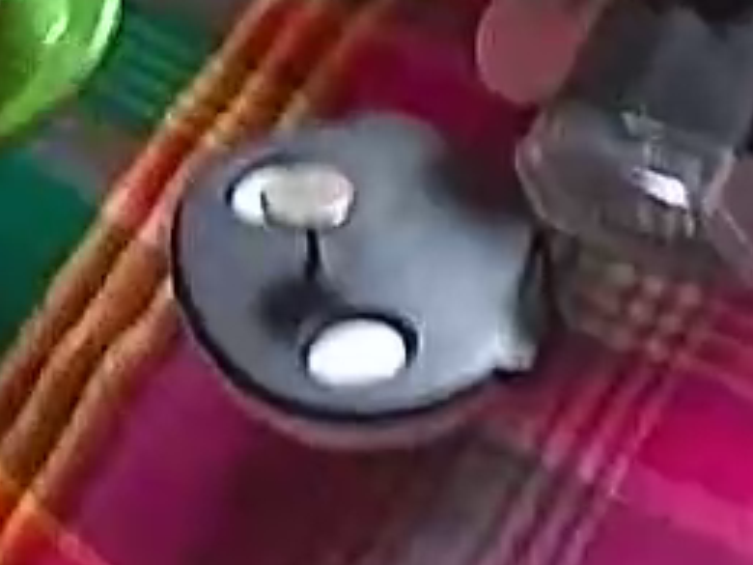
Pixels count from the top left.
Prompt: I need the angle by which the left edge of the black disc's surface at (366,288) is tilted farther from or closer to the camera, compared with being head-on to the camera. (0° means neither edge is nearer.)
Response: Farther by 5°

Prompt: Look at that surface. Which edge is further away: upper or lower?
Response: Upper

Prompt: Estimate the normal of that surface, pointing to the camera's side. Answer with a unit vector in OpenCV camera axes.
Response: x=-0.06, y=-0.73, z=-0.68

